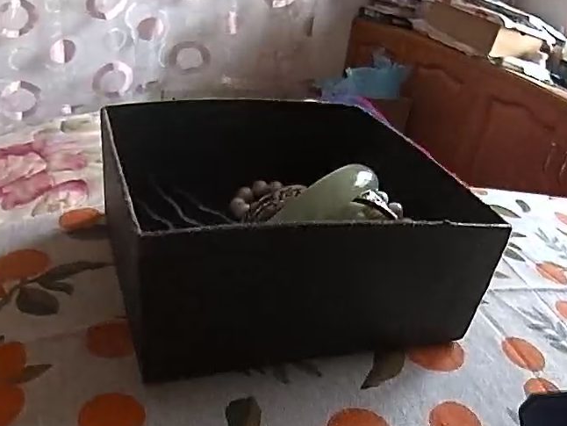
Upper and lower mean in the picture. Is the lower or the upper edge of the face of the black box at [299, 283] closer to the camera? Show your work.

Normal (right, down, forward): x=0.33, y=0.49, z=-0.81
Result: the upper edge

